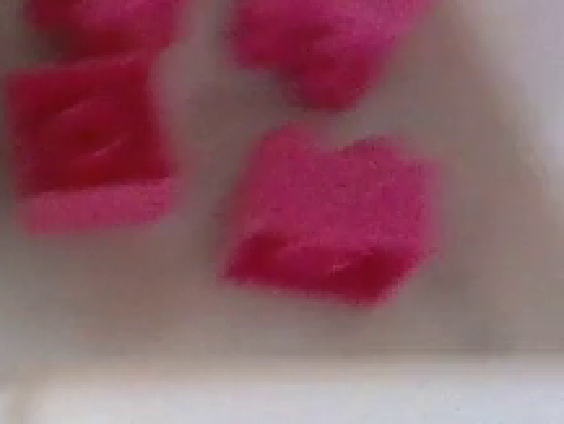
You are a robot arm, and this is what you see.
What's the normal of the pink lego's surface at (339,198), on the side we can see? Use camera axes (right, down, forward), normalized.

[0.18, -0.39, -0.90]

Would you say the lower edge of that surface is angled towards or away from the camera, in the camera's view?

Towards

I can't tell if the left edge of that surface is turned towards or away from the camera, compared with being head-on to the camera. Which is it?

Towards

